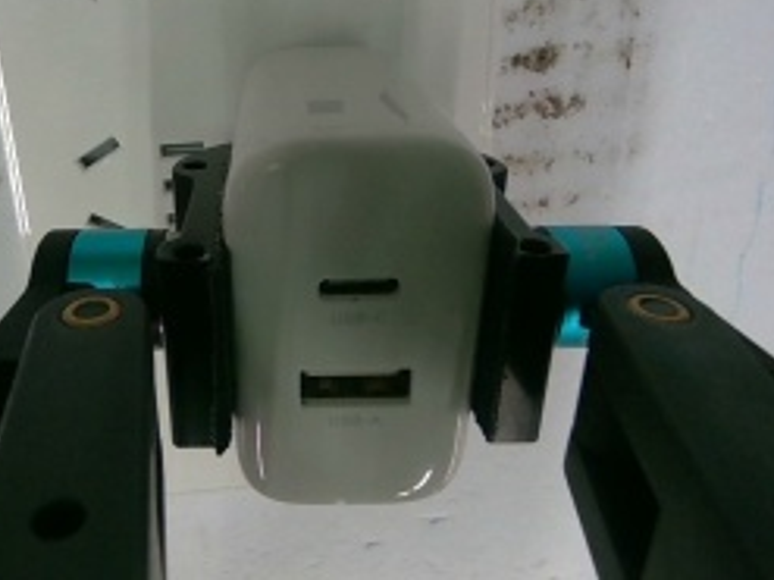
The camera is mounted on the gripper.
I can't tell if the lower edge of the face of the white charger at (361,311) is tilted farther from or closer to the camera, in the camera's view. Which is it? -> farther
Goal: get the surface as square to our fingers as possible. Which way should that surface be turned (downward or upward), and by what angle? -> turn it 1° up
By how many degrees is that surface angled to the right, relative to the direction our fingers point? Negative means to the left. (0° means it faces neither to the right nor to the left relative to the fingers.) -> 1
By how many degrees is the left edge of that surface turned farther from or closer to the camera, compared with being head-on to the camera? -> 10° closer
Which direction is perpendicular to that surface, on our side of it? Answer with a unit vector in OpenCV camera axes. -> x=0.19, y=0.43, z=-0.88
